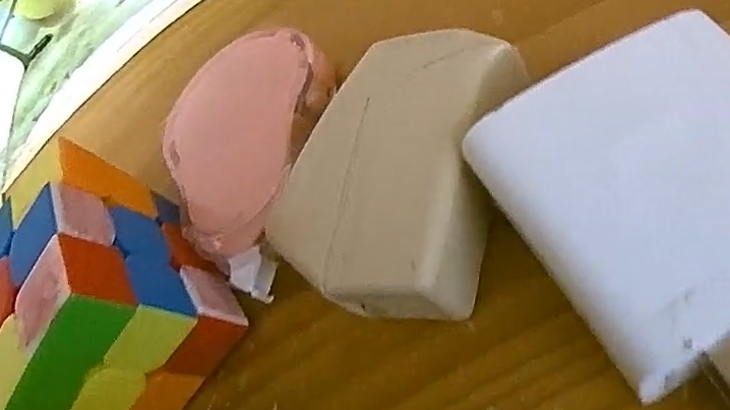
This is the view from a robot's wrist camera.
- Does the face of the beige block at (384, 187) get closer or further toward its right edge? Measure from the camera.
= Closer
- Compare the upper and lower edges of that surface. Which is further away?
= The upper edge
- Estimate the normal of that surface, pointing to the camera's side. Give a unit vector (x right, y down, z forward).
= x=-0.53, y=-0.33, z=-0.78
